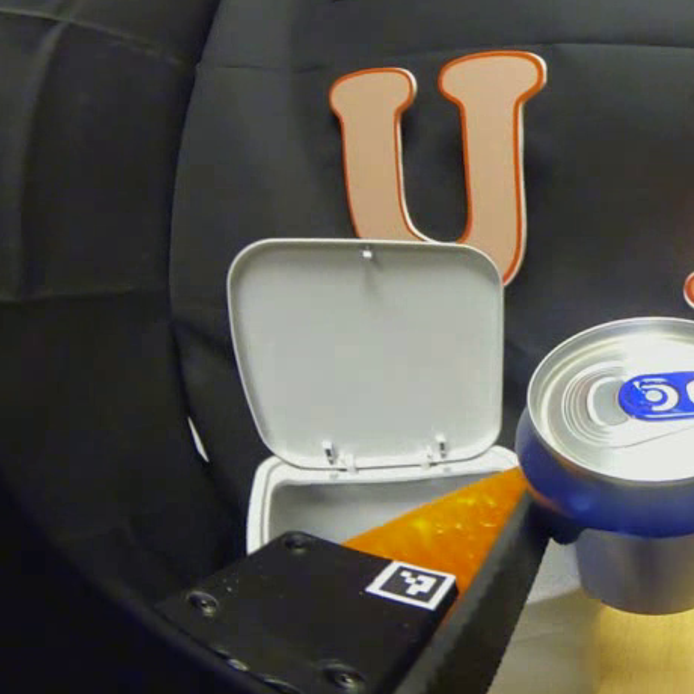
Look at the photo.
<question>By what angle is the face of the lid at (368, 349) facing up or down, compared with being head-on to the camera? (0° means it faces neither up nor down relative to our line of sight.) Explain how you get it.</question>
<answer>Normal (right, down, forward): [0.07, 0.38, -0.92]
Result: 23° down</answer>
